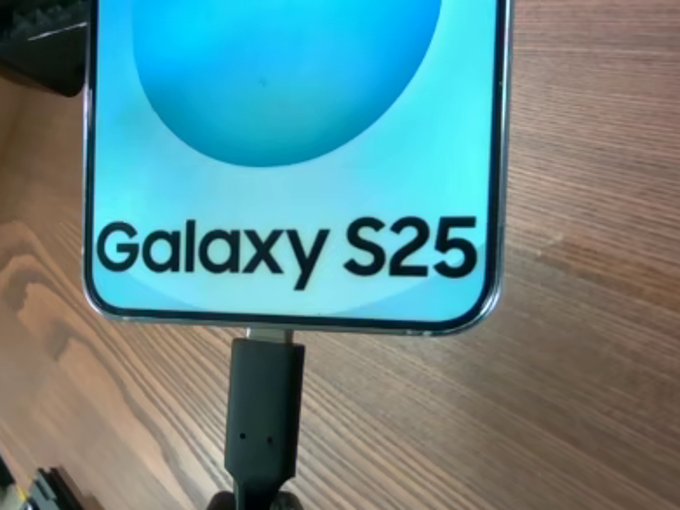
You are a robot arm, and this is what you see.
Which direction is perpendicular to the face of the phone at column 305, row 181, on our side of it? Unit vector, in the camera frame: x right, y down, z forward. (-0.14, -0.05, -0.99)
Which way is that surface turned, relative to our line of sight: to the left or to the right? left
